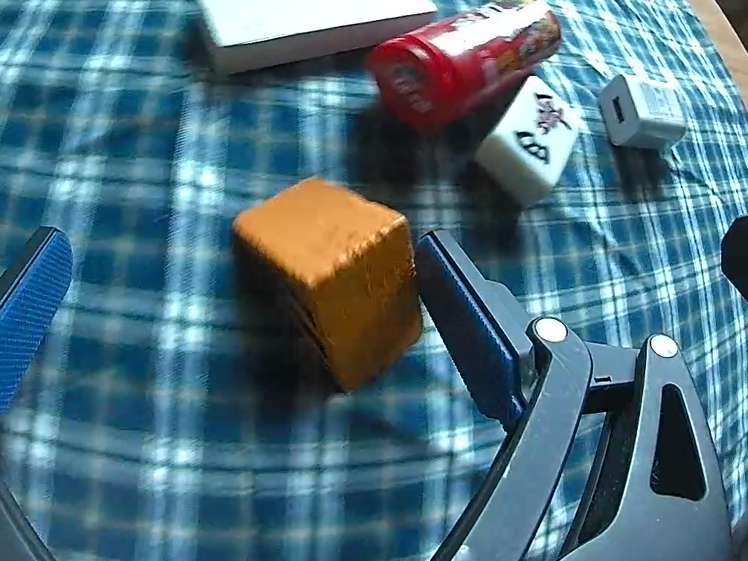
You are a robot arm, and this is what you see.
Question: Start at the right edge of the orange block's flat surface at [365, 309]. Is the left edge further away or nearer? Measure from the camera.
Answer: Nearer

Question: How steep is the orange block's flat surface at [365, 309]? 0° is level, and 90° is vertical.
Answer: 41 deg

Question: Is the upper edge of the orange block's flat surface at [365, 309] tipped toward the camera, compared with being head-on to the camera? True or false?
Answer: True

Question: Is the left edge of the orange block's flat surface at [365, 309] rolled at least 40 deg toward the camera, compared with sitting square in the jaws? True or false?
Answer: False

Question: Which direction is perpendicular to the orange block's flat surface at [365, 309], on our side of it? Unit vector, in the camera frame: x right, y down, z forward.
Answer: x=0.63, y=0.36, z=-0.69

